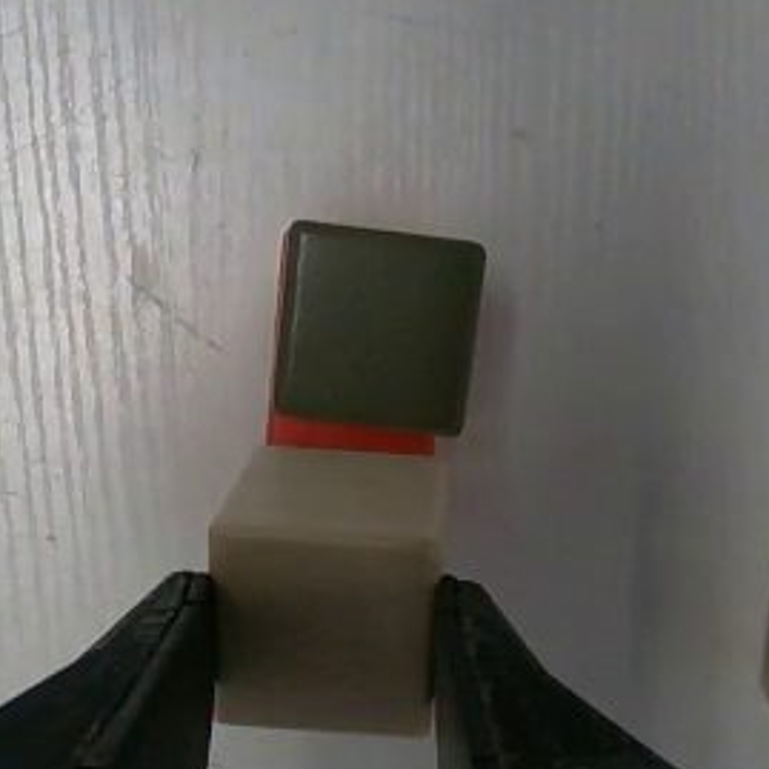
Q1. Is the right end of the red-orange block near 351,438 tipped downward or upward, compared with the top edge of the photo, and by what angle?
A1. 5° down

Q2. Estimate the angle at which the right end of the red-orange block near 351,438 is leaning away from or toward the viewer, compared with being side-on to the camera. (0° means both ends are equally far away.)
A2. 0°

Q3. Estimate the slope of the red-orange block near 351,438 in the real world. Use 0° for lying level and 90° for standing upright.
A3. 3°

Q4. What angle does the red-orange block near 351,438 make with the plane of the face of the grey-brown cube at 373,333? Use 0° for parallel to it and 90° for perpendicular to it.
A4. 2°

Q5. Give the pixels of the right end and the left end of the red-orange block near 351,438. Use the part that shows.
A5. 436,446 and 267,430

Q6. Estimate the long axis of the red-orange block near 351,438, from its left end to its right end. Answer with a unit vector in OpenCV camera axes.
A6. x=1.00, y=0.09, z=0.03

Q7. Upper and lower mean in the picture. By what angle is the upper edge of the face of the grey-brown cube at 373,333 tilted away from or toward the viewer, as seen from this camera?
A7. 5° toward

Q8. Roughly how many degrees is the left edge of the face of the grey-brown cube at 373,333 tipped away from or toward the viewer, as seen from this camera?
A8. 2° toward

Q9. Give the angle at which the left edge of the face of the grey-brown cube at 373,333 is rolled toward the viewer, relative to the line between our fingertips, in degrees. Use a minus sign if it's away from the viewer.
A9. 3

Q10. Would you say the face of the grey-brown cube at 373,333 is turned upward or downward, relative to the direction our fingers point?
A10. up

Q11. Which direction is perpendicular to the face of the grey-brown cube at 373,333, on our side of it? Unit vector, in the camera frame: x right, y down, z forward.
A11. x=0.05, y=0.13, z=-0.99

